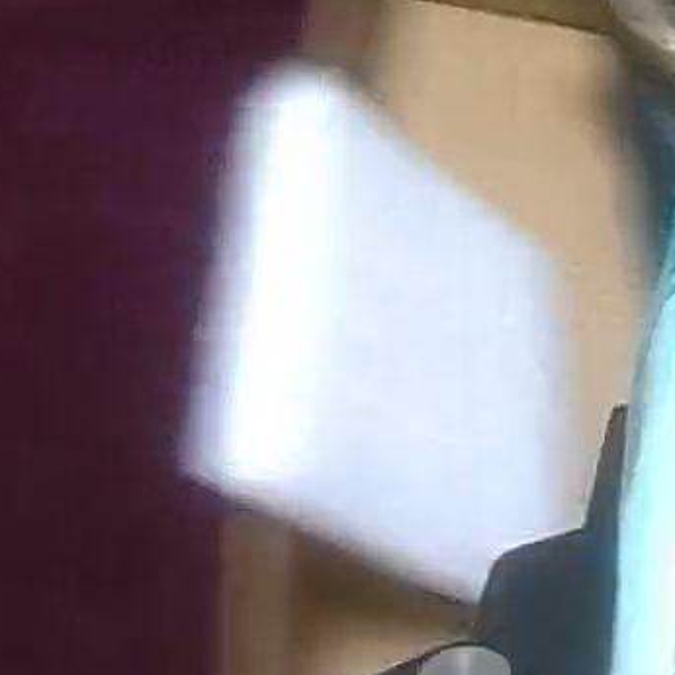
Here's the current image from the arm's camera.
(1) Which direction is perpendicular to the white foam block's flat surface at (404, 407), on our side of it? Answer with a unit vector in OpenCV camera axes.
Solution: (0.59, -0.21, -0.78)
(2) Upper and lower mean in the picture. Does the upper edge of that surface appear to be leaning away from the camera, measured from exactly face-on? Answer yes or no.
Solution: yes
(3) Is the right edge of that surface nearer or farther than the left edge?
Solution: farther
